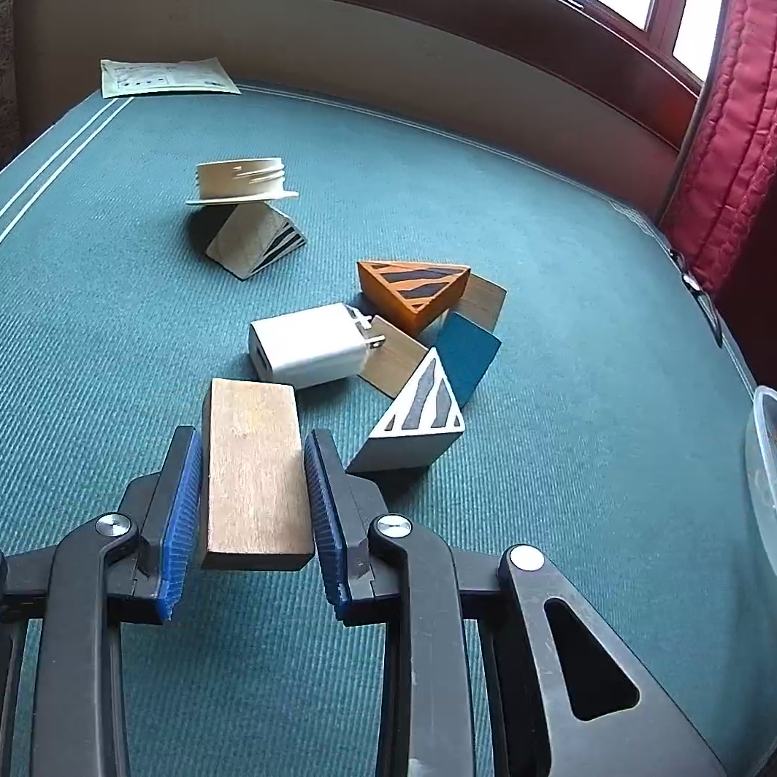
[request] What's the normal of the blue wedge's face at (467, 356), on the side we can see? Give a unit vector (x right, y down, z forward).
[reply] x=-0.03, y=0.00, z=-1.00
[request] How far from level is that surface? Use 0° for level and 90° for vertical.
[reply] 43°.
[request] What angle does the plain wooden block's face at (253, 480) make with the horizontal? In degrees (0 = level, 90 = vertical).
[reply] 11°.
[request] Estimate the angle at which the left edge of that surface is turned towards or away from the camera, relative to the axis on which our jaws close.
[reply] Towards by 11°.
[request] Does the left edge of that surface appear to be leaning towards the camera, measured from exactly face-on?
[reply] Yes.
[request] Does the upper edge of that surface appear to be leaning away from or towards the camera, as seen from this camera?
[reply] Away.
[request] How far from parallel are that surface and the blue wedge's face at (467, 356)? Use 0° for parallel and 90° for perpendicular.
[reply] 54°.
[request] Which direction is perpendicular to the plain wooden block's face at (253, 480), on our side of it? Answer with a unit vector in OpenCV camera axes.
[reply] x=0.40, y=-0.70, z=-0.60
